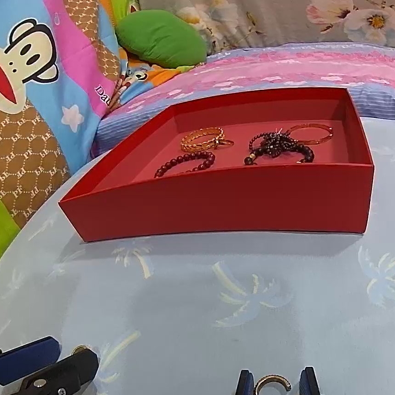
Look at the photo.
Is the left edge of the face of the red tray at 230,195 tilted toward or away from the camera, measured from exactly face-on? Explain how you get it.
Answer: Normal (right, down, forward): [-0.31, 0.59, -0.75]
Result: away from the camera
